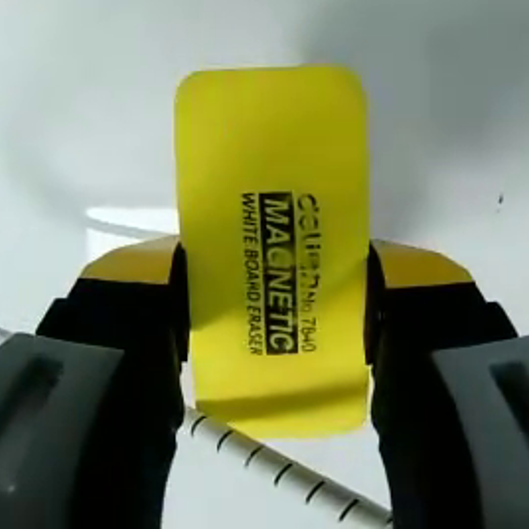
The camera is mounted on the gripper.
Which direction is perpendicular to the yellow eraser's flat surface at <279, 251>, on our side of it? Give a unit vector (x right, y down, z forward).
[-0.04, 0.29, -0.96]
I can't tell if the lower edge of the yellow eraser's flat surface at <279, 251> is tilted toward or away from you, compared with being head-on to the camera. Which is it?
away
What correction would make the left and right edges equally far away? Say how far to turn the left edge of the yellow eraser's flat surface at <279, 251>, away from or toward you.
0°
